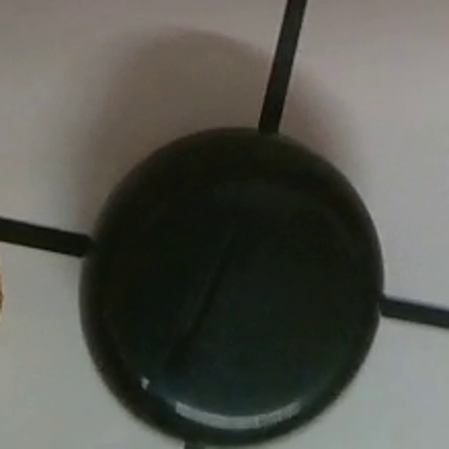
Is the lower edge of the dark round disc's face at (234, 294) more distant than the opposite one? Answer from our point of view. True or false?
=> true
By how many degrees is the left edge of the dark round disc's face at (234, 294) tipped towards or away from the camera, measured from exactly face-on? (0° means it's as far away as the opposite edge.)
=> 12° towards the camera
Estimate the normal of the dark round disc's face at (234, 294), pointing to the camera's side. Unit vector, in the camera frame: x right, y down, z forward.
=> [0.18, 0.21, -0.96]
